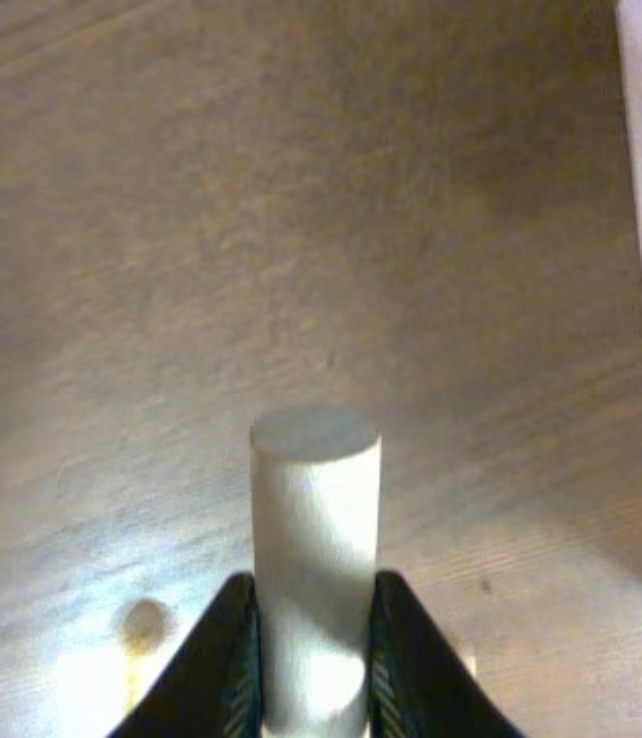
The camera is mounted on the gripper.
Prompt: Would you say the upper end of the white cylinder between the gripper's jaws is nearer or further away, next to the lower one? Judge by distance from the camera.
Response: Nearer.

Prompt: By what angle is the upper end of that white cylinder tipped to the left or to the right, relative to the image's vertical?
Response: 0°.

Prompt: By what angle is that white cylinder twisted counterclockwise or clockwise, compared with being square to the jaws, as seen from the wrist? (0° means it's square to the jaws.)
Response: CCW by 1°.

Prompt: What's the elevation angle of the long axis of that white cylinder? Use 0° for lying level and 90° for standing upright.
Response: 1°.

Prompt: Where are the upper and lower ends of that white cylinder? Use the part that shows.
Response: (x=313, y=406) and (x=315, y=737)

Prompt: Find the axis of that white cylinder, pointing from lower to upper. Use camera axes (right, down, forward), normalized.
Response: x=0.00, y=-0.94, z=-0.34

